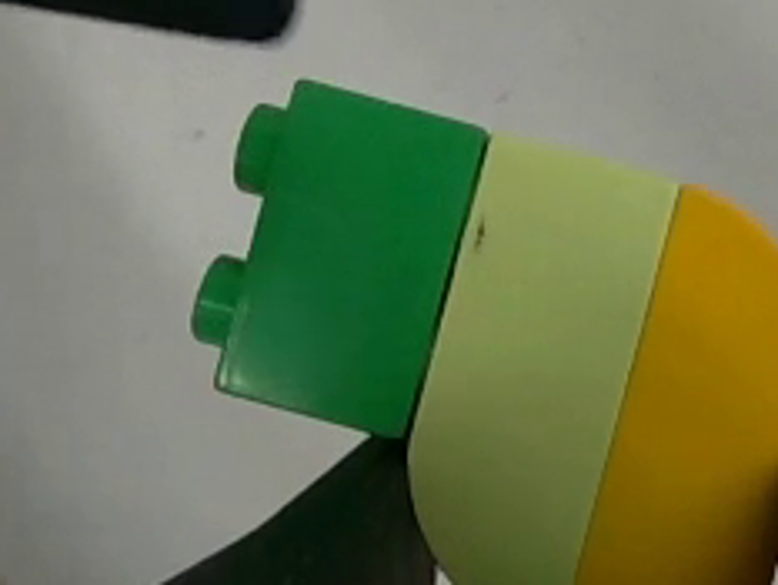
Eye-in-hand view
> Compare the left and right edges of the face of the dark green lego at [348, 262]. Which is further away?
Left
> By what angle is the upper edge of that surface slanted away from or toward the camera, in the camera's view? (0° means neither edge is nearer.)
0 degrees
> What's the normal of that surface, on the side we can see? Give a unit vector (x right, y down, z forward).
[-0.19, 0.02, -0.98]
